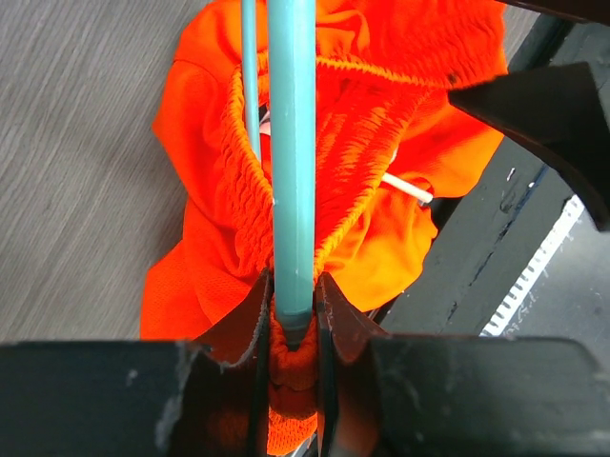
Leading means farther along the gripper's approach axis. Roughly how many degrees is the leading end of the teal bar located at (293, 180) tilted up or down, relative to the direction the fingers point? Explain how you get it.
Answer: Ends: upper (294, 0); lower (292, 343)
Axis, lower to upper (right, down, forward): x=0.02, y=-0.92, z=-0.38
Fingers: x=-0.01, y=-0.77, z=0.64
Result: up by 62°
